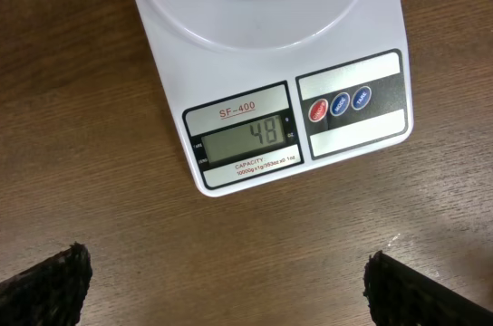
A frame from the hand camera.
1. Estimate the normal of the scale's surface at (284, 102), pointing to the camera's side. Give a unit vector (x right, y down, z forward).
[0.12, 0.27, -0.95]
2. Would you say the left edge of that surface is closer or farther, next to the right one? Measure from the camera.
closer
